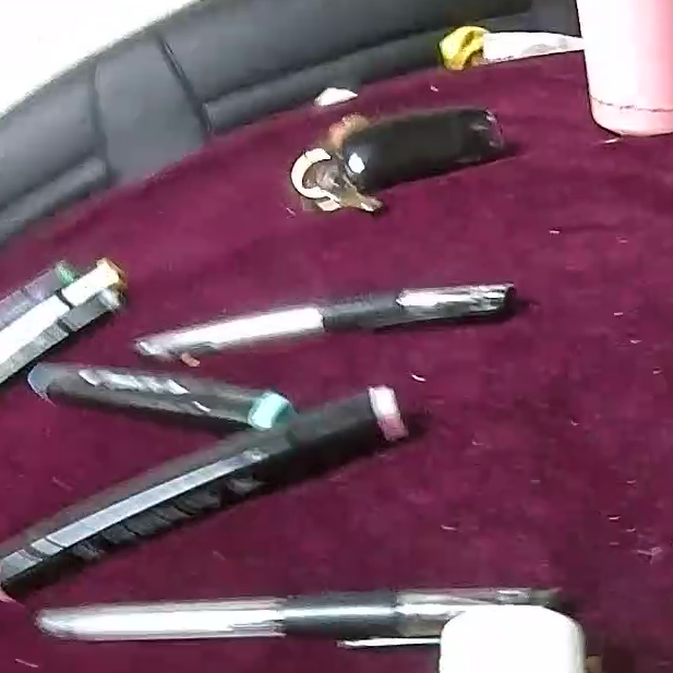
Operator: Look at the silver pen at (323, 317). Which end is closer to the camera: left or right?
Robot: Right
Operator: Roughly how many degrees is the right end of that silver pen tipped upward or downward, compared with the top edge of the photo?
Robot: 8° up
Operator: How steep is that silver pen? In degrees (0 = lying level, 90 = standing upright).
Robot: 0°
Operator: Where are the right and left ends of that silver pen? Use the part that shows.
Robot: (513, 300) and (136, 353)
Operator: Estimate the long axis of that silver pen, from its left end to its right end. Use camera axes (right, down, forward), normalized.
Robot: [0.90, -0.10, -0.42]
